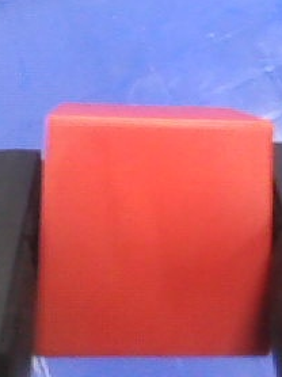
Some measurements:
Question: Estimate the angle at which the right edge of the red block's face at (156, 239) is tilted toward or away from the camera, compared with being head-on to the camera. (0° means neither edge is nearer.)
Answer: 3 deg away from the camera

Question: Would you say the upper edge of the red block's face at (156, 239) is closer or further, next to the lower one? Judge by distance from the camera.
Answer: Closer

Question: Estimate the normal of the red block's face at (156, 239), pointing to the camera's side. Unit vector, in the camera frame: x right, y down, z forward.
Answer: (0.02, 0.27, -0.96)

